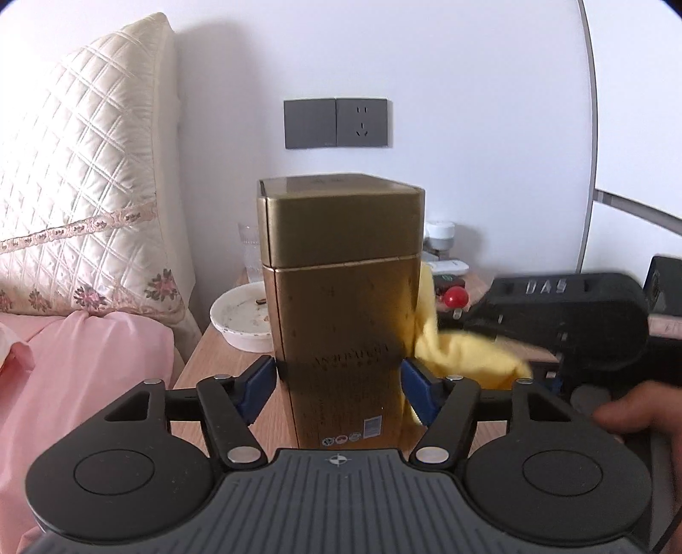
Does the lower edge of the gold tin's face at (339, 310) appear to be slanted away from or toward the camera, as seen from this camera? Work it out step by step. Normal (right, down, forward): [0.24, 0.29, -0.93]
Result: Away from the camera
